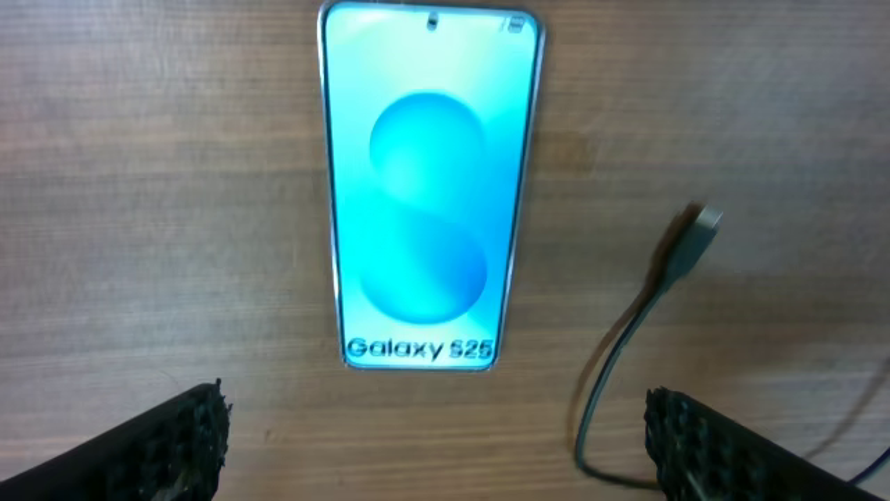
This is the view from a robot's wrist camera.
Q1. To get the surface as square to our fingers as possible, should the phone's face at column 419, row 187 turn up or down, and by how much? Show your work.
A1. Normal (right, down, forward): [0.05, 0.47, -0.88]
Fingers: [0.01, -0.44, 0.90]
Result: turn it 2° up

